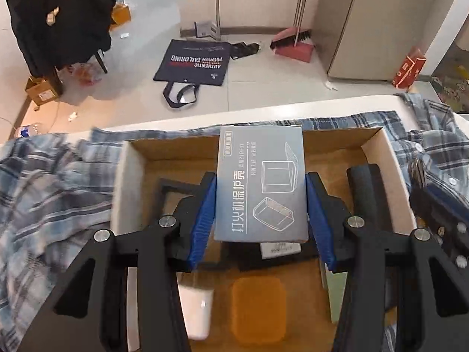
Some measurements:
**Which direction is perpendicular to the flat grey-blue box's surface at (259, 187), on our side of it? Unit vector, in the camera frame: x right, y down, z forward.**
x=-0.07, y=-0.20, z=-0.98

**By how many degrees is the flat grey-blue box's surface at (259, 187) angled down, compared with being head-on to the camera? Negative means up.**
-9

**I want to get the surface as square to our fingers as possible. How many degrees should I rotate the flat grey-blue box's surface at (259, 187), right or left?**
Turn it 2 deg left.

